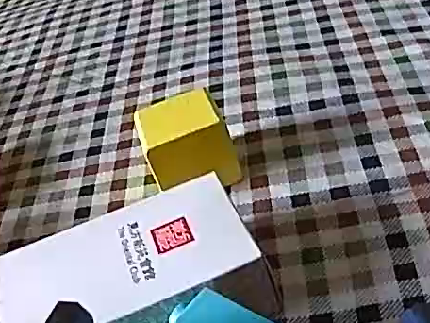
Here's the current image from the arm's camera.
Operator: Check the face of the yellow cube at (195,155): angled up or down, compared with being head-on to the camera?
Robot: down
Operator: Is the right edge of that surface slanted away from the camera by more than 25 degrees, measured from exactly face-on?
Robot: no
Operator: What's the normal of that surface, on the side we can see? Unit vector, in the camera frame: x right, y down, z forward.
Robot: (0.25, 0.48, -0.84)
